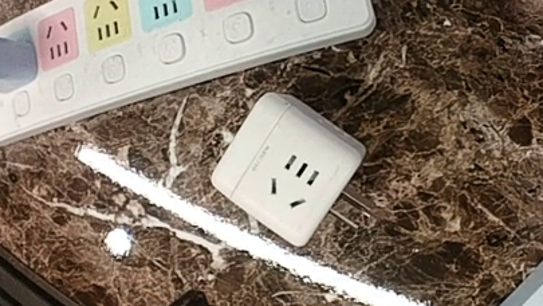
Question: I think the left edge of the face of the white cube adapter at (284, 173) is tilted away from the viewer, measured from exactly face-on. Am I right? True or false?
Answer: True

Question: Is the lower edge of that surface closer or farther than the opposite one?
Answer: Farther

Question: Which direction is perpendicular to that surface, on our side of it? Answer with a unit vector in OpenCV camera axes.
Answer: x=-0.24, y=0.10, z=-0.97

